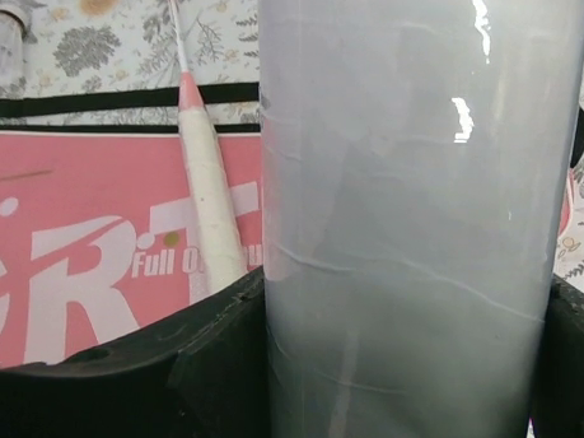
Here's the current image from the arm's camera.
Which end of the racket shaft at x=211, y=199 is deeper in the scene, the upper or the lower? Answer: upper
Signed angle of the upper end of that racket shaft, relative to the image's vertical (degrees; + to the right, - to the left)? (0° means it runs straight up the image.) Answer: -11
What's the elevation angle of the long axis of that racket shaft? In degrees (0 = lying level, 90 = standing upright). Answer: 2°
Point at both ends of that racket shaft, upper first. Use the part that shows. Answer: x=194, y=107 and x=229, y=290
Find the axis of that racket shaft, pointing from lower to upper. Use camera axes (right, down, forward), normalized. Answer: [-0.23, -0.86, 0.46]
